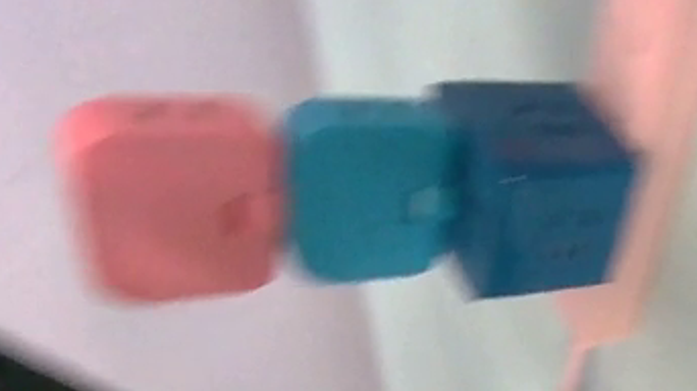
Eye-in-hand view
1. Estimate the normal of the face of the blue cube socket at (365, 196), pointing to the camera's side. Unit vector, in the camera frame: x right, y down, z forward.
[0.29, 0.52, -0.80]
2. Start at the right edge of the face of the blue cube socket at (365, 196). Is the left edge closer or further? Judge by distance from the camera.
closer
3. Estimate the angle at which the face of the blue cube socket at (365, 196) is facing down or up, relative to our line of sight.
down by 33°
